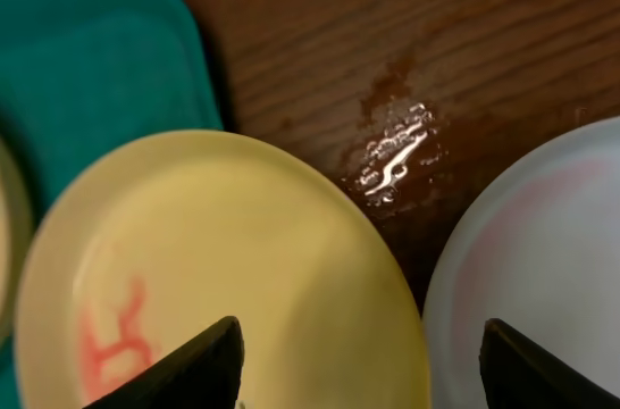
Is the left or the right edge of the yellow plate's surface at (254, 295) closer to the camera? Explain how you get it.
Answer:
Normal (right, down, forward): [-0.25, 0.01, -0.97]
Result: The right edge.
